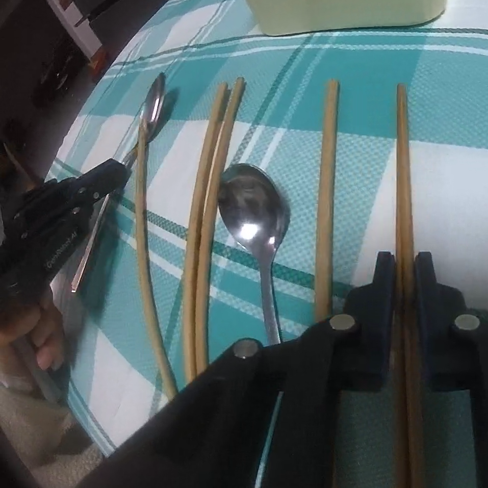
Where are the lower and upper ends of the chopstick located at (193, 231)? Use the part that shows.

(192, 383) and (226, 83)

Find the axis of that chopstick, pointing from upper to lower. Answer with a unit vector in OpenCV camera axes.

(-0.07, 0.95, -0.32)

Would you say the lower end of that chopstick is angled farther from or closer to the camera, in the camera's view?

closer

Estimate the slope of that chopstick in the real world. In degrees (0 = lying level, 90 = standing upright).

0°

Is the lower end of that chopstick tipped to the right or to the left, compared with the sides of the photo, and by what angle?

6° left

